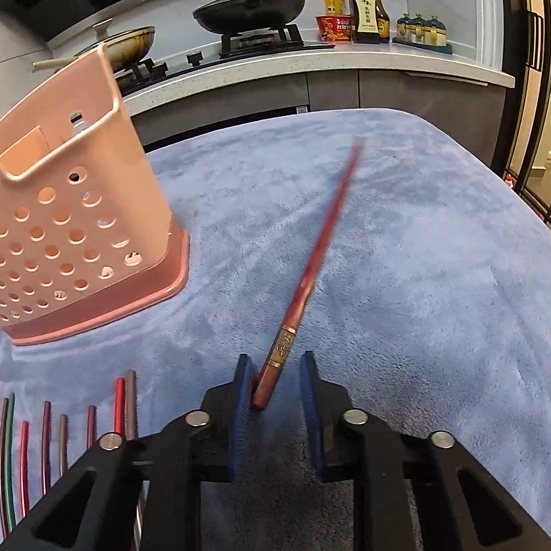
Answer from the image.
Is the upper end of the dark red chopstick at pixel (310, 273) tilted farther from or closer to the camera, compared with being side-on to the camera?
Farther from the camera.
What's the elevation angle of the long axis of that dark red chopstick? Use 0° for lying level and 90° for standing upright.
1 degree.
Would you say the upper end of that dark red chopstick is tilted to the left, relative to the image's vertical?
No.
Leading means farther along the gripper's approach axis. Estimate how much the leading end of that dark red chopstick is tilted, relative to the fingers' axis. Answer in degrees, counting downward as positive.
-41
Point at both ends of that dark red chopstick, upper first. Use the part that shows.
(360, 138) and (255, 408)
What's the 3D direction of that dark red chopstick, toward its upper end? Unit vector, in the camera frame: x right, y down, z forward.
[0.36, -0.74, 0.57]
